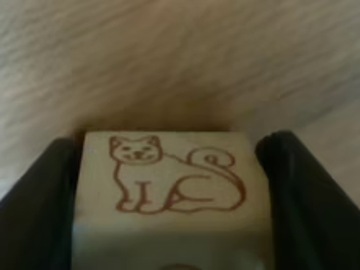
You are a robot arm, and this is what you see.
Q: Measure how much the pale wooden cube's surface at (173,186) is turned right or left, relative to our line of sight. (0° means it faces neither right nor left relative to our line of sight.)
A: 4° right
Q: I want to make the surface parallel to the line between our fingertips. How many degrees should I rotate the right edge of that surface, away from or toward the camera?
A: Turn it 2° toward the camera
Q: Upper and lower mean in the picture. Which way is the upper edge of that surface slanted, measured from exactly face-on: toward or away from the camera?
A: Away
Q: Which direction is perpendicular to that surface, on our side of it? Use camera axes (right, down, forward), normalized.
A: [0.05, -0.87, -0.49]
